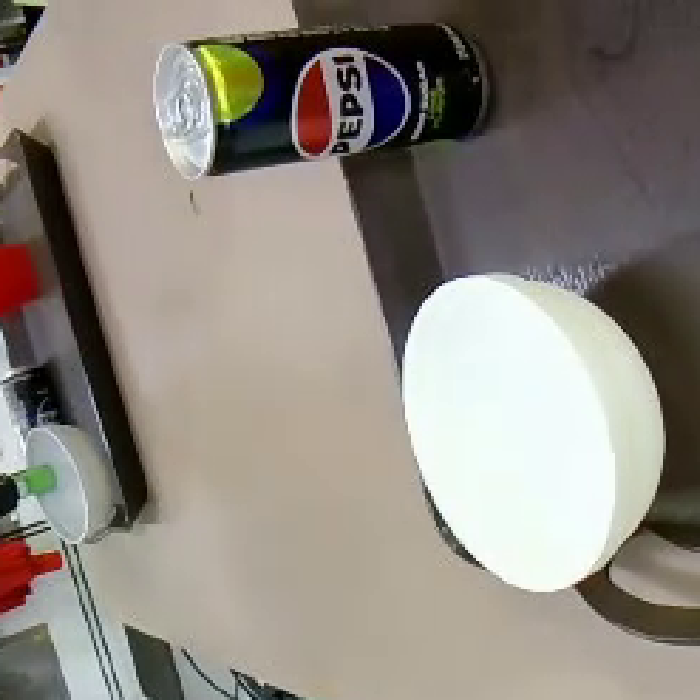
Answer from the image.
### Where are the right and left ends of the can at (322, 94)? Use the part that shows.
(488, 79) and (157, 119)

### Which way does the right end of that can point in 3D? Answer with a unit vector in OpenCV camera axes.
x=0.90, y=-0.21, z=0.39

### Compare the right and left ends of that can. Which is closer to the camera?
left

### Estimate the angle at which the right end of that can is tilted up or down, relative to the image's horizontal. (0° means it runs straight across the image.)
7 degrees up

